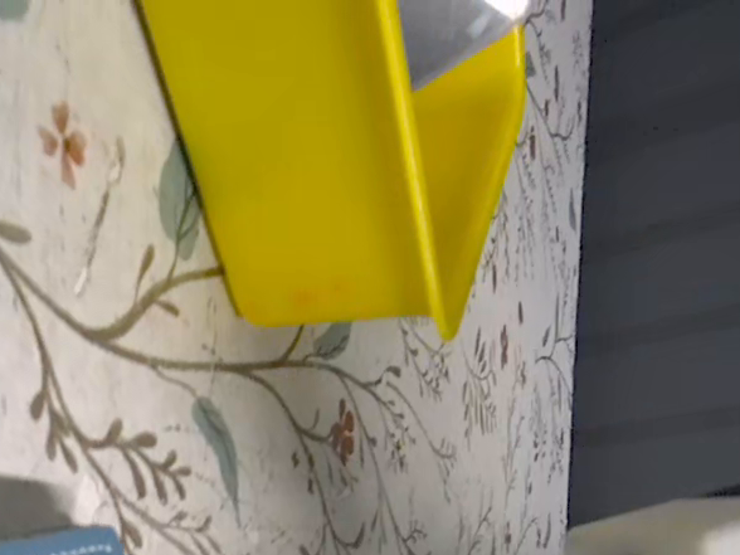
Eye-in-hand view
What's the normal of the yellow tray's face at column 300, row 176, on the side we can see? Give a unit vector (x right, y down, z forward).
[-0.38, 0.53, -0.76]
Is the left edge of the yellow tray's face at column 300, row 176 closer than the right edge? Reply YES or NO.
NO
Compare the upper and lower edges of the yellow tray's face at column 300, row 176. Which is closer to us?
the upper edge
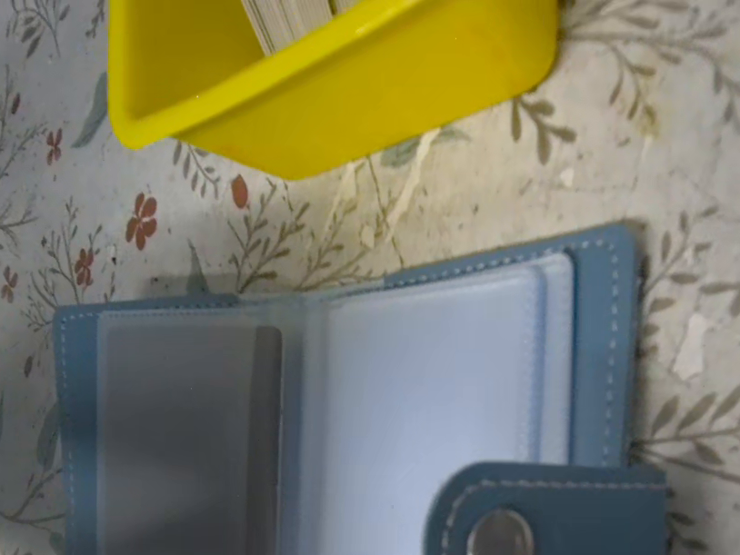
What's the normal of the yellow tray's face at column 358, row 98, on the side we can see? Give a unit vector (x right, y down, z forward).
[0.11, 0.98, -0.18]
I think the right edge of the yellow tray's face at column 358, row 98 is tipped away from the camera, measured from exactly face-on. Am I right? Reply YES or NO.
YES
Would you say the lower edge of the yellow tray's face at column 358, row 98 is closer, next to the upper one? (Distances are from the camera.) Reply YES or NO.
NO
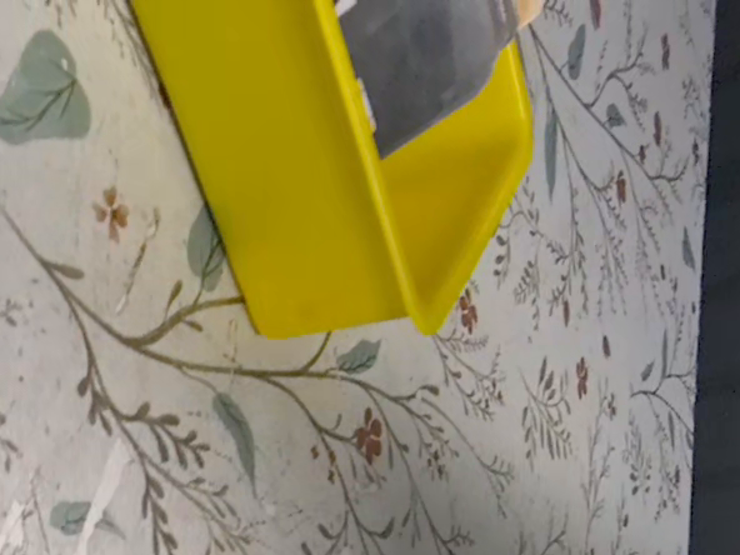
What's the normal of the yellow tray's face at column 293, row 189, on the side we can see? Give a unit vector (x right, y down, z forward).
[-0.43, 0.48, -0.76]
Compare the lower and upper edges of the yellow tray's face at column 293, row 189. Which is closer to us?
the upper edge
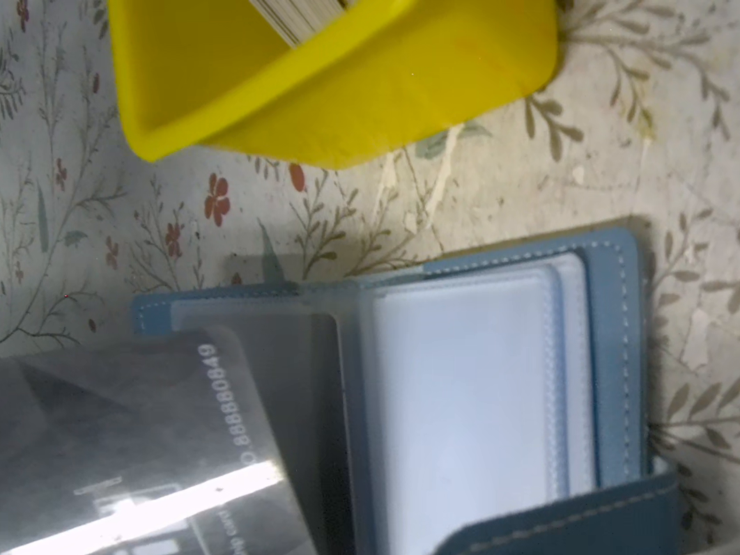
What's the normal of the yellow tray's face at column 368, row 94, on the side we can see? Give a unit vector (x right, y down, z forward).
[0.24, 0.97, -0.05]
